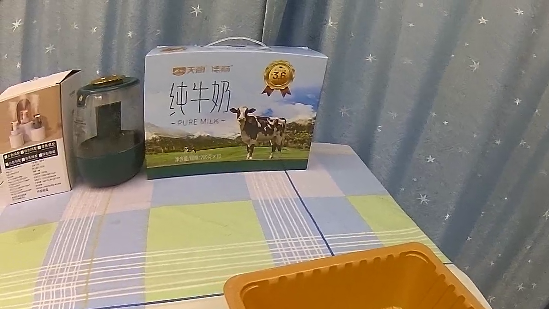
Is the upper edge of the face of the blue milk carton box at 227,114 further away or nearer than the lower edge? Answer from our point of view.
nearer
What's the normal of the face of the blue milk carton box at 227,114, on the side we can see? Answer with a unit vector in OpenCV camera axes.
x=0.20, y=0.36, z=-0.91
